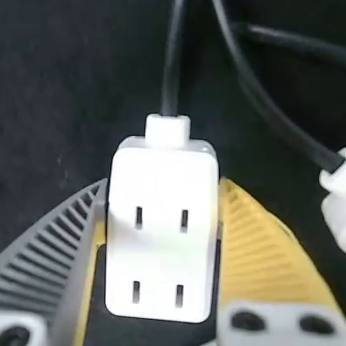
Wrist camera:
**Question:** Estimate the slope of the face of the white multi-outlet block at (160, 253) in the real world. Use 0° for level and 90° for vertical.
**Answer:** 12 degrees

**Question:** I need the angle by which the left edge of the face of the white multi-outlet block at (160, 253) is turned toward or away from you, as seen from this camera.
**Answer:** 7 degrees away

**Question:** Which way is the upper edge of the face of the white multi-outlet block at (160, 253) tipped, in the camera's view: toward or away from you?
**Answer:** Toward

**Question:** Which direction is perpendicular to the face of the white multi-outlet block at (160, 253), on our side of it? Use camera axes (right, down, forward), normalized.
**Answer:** (-0.09, 0.19, -0.98)

